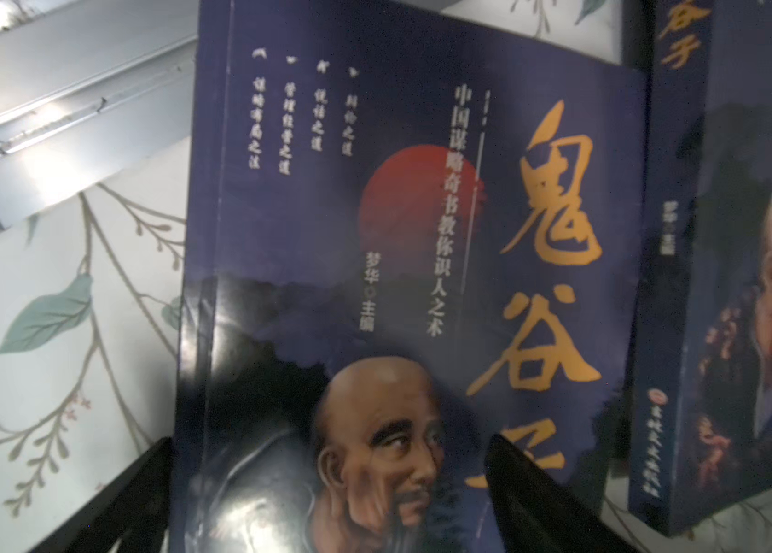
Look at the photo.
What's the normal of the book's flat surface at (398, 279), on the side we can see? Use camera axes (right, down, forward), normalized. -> (0.33, 0.07, -0.94)
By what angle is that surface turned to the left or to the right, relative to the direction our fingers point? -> 10° right
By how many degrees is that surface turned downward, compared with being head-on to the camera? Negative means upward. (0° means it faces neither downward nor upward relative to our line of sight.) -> 5
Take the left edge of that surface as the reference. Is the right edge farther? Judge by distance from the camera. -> yes
